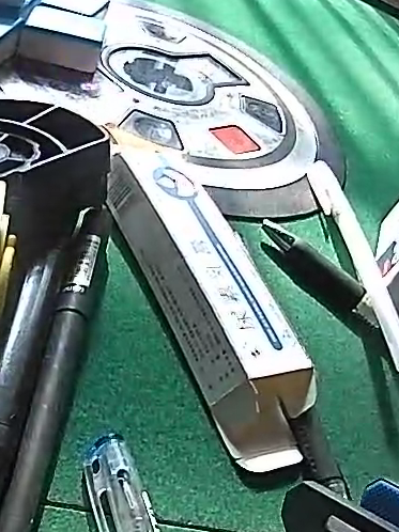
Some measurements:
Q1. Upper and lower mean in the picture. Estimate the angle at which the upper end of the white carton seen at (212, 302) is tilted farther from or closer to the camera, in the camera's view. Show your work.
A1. Ends: upper (121, 145); lower (293, 465)
Axis, lower to upper (right, down, forward): (-0.42, -0.78, 0.47)
Result: Farther by 27 degrees.

